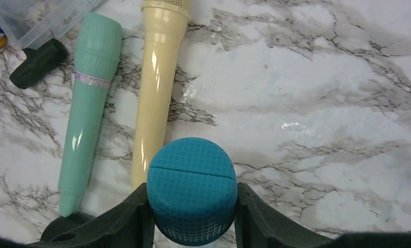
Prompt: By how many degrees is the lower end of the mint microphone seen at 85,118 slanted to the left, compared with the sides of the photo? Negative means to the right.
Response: 11

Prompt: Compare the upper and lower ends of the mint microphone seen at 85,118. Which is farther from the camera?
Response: lower

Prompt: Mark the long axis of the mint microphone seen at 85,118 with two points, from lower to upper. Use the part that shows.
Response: 67,217 and 105,16

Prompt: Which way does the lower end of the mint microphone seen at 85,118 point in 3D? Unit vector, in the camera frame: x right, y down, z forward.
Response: [-0.30, 0.94, 0.13]

